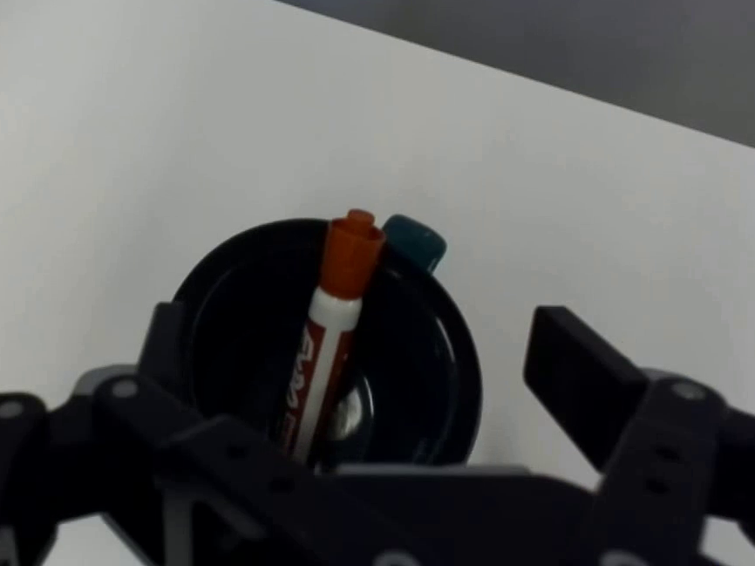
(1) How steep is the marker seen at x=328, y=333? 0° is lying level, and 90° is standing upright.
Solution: 44 degrees.
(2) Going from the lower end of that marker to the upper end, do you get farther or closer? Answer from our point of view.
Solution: Closer.
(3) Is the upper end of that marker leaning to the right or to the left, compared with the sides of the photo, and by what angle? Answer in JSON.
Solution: {"direction": "right", "degrees": 15}
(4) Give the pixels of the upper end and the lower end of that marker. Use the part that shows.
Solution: x=361, y=210 and x=293, y=459
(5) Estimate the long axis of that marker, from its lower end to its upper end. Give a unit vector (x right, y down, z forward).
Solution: x=0.26, y=-0.91, z=-0.33
